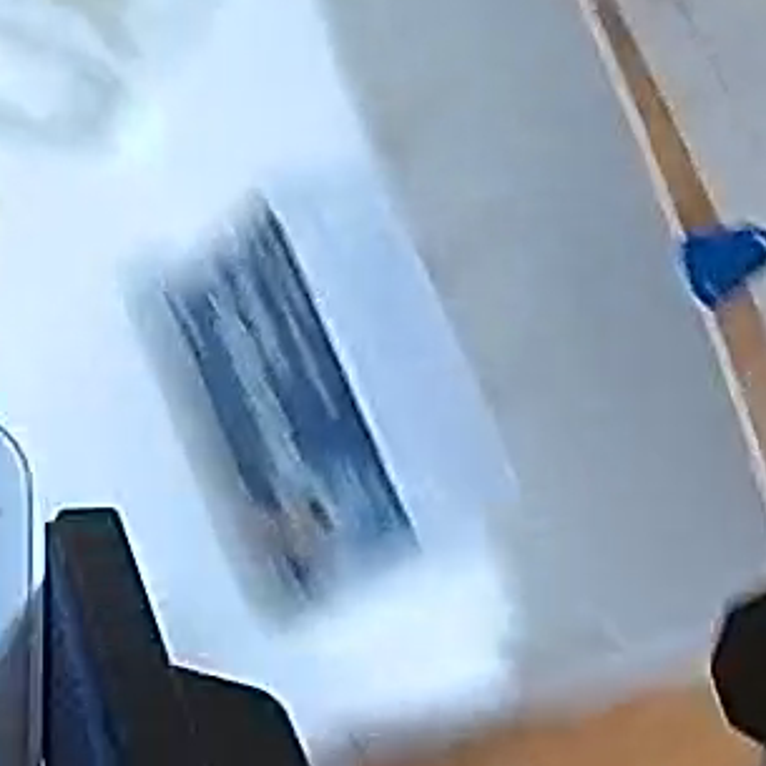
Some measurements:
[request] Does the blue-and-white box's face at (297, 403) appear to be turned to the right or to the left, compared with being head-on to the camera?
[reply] Left.
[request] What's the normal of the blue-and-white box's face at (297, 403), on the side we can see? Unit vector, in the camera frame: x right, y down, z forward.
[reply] [-0.74, 0.21, -0.64]
